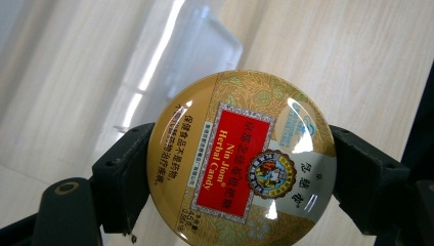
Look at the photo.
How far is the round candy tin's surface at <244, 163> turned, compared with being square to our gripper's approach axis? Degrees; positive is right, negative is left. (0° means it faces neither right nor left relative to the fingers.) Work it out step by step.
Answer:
Normal (right, down, forward): (-0.01, 0.02, -1.00)
Fingers: (0.00, -0.30, 0.95)
Result: -1
